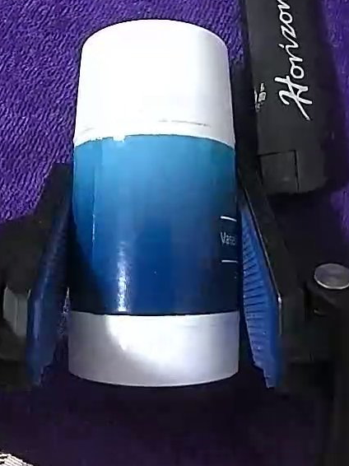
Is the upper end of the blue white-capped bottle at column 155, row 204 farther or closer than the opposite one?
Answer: Farther.
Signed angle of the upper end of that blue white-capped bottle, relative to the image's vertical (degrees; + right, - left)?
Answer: -1
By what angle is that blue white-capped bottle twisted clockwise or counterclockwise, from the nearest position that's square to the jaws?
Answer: Counterclockwise by 2 deg.
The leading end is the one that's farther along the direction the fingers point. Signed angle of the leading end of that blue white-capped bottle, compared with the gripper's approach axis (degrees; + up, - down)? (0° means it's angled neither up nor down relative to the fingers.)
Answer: 47
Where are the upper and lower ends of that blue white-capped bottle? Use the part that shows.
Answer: column 151, row 20 and column 159, row 386
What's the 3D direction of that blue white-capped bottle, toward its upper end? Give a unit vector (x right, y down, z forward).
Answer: (-0.03, -0.99, 0.12)
